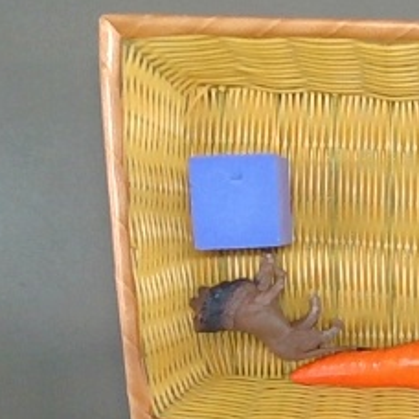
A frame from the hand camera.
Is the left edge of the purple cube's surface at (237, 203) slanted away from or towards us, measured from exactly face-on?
Away from us.
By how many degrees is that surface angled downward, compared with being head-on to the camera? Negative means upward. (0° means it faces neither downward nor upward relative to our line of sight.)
-4
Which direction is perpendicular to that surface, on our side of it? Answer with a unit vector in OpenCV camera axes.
x=-0.22, y=-0.06, z=-0.97
